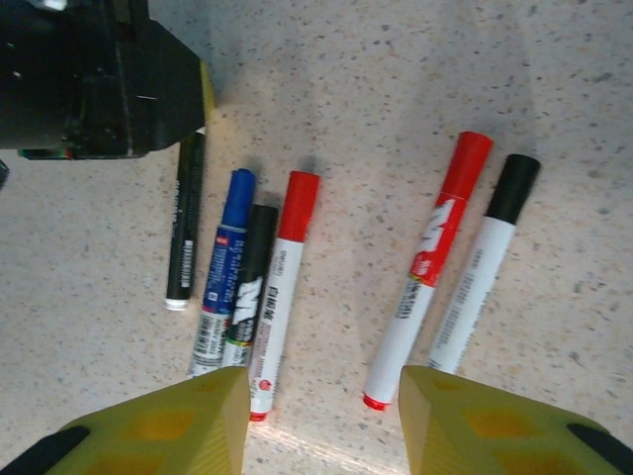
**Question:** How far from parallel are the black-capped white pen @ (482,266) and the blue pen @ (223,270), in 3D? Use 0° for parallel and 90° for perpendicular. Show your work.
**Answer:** Ends: upper (526,155); lower (440,371)
Axis, lower to upper (right, down, forward): [0.34, -0.94, -0.08]
Other ends: upper (246,169); lower (201,377)
Other axis, lower to upper: [0.22, -0.98, -0.01]
Result: 8 deg

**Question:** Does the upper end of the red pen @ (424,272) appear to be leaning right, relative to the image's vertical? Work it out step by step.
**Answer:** Ends: upper (477,133); lower (371,408)
Result: yes

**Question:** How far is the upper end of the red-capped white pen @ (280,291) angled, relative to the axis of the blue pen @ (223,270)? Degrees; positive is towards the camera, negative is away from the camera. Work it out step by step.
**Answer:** Ends: upper (304,172); lower (253,421)
Axis, lower to upper (right, down, forward): [0.20, -0.98, -0.04]
Other ends: upper (246,169); lower (201,377)
Other axis, lower to upper: [0.22, -0.98, -0.01]
Result: 2

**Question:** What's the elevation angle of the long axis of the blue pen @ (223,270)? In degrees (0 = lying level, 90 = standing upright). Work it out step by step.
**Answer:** Ends: upper (246,169); lower (201,377)
Axis, lower to upper (right, down, forward): [0.22, -0.98, -0.01]
Up: [-0.36, -0.03, -0.93]
Result: 2 deg

